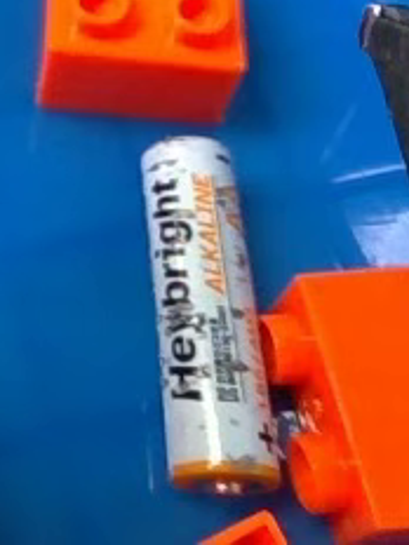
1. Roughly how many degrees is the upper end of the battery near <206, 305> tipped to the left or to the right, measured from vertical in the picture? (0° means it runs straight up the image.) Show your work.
Ends: upper <186, 138>; lower <230, 492>
Result: 7 degrees left
